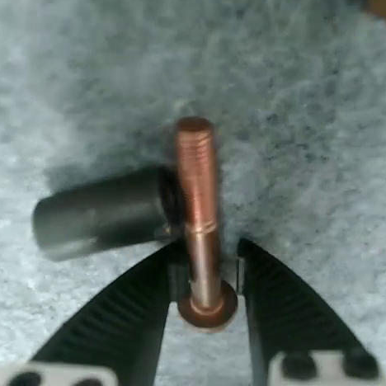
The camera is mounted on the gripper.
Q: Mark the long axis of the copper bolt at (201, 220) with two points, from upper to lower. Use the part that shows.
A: (191, 117) and (212, 328)
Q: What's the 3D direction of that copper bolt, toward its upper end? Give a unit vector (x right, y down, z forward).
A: (-0.09, -0.82, -0.56)
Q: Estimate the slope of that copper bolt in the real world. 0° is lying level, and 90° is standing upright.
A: 8 deg
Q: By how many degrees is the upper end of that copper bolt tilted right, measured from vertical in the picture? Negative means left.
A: -6
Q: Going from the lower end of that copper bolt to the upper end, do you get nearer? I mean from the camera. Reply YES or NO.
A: YES
